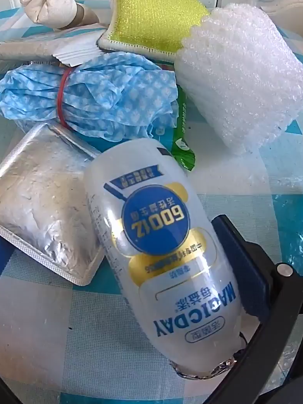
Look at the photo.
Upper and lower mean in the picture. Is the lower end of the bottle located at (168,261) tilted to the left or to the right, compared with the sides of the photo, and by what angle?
right by 25°

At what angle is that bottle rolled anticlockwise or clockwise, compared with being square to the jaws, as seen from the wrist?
anticlockwise by 28°

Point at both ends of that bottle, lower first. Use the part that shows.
(219,373) and (115,146)

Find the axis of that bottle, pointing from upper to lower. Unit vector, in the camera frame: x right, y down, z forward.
x=0.43, y=0.90, z=-0.11

